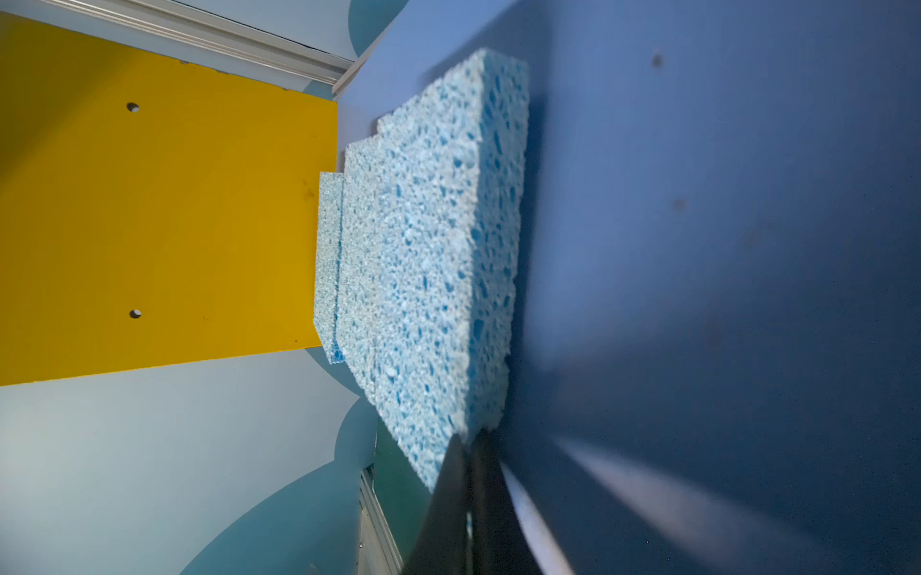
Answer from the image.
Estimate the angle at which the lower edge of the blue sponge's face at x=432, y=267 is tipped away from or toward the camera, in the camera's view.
4° away from the camera

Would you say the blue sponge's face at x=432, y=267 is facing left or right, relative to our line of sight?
left

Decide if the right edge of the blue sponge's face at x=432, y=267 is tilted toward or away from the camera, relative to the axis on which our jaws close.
toward the camera

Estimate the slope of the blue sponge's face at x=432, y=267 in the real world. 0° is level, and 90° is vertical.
2°

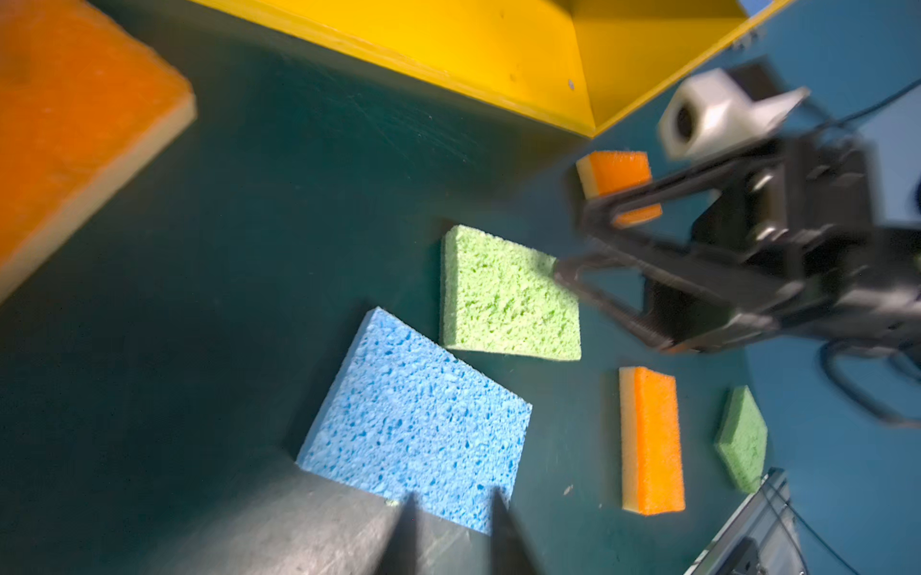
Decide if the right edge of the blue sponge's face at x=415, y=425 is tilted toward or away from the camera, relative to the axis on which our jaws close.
away from the camera

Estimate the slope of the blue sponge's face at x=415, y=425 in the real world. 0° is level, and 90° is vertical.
1°

